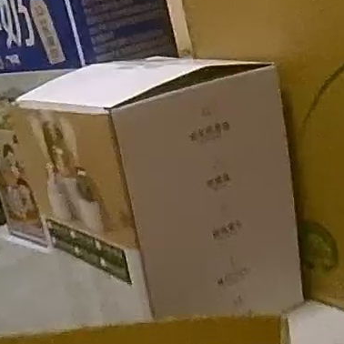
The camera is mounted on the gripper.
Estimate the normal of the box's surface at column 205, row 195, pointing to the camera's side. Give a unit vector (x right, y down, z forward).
(0.59, 0.13, -0.80)
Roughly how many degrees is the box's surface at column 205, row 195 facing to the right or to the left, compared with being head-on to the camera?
Right by 39°.
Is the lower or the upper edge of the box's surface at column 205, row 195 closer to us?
Upper.
